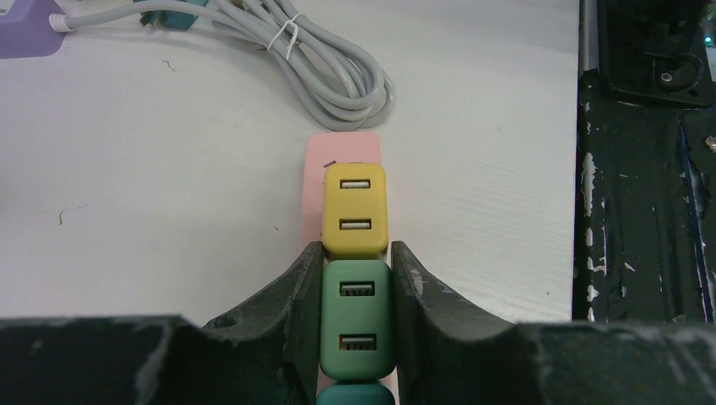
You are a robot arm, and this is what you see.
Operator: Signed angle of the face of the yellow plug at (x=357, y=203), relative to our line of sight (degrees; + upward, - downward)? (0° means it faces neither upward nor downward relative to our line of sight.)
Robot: 28
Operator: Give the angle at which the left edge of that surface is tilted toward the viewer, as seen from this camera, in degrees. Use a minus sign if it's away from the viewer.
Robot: -2
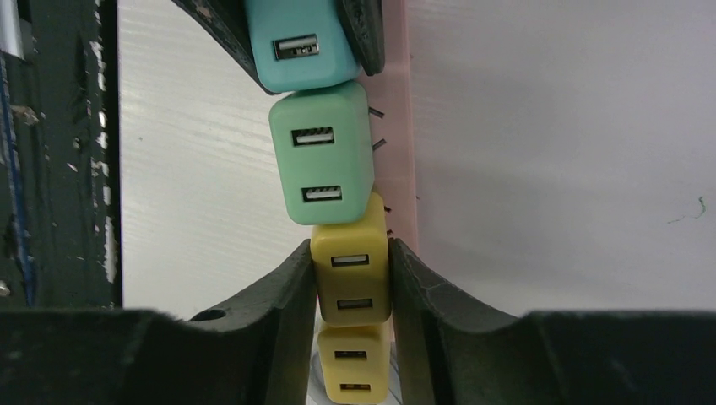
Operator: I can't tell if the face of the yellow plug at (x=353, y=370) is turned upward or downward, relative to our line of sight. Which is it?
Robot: downward
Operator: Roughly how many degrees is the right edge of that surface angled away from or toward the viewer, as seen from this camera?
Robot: 3 degrees toward the viewer
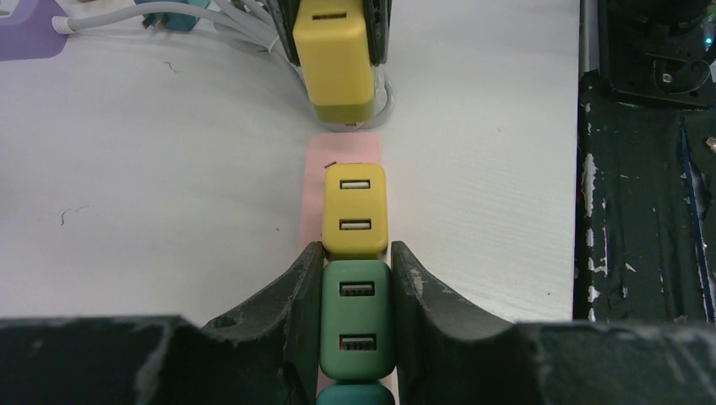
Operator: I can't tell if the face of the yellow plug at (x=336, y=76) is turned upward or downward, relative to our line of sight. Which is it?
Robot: downward
